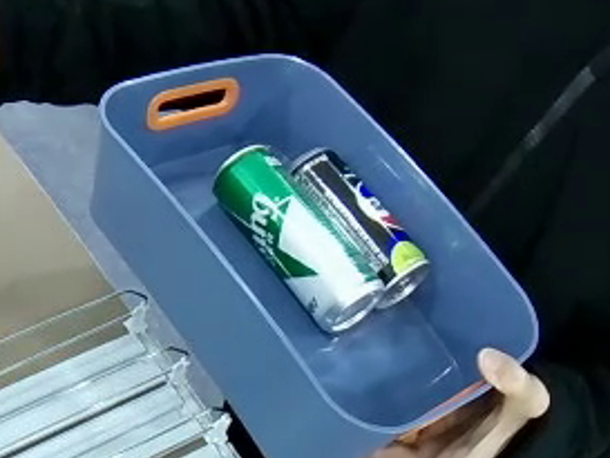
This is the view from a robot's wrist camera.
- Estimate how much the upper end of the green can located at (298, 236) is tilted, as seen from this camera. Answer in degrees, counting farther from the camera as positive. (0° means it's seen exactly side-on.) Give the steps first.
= Ends: upper (231, 156); lower (362, 319)
Axis, lower to upper (right, down, forward): x=-0.59, y=-0.74, z=0.33
Result: 19
